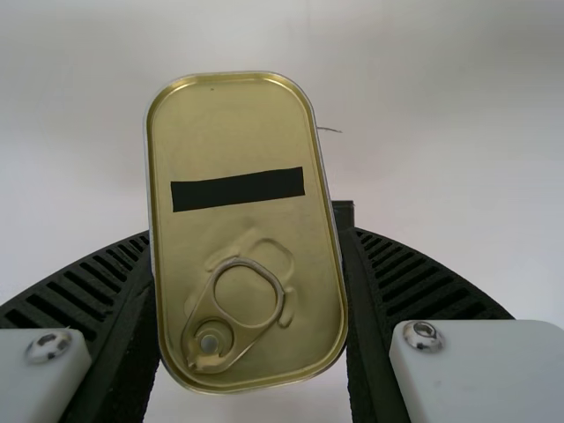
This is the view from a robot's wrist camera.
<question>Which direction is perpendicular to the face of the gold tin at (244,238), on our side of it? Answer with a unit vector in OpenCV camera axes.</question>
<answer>x=0.14, y=-0.14, z=-0.98</answer>
